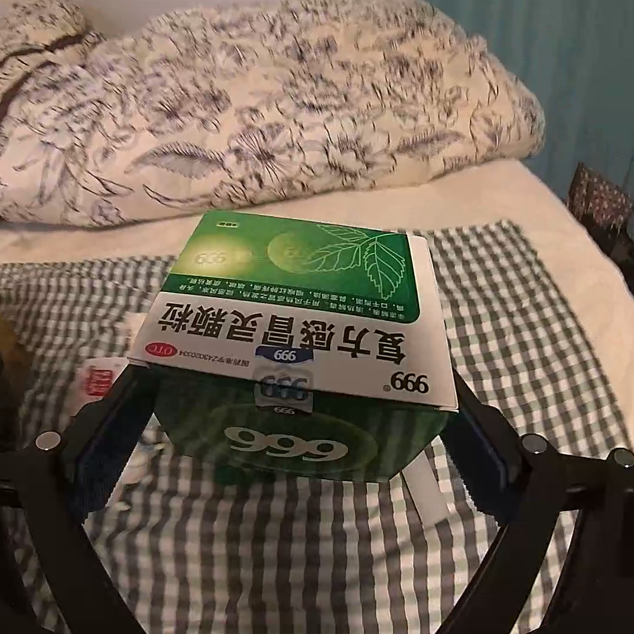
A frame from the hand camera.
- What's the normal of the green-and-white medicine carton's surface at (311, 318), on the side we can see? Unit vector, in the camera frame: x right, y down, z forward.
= x=0.08, y=-0.63, z=-0.77
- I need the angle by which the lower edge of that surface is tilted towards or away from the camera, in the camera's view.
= Towards by 39 deg.
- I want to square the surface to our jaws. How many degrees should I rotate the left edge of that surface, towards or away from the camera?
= Turn it away from the camera by 1 deg.
